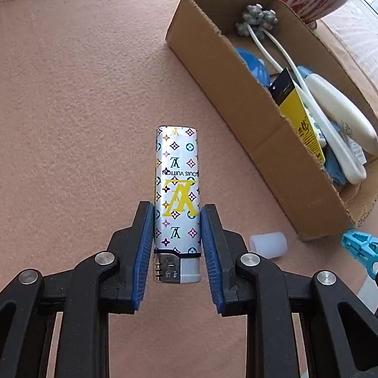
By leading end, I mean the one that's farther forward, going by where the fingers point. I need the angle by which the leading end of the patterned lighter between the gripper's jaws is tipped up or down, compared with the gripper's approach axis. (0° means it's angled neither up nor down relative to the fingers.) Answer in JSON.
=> {"direction": "up", "degrees": 50}
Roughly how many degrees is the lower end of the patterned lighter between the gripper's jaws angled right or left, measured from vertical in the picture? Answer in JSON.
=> {"direction": "right", "degrees": 1}
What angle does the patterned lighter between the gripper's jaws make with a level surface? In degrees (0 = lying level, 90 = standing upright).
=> 2°.
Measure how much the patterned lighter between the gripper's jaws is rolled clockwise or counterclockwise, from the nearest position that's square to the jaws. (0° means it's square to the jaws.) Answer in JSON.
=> {"direction": "counterclockwise", "degrees": 2}
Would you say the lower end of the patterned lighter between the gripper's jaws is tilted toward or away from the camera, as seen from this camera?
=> Toward.
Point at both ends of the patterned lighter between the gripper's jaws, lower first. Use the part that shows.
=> x=179, y=283 and x=175, y=125
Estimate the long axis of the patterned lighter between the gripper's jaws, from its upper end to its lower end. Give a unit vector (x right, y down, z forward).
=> [0.04, 0.97, -0.25]
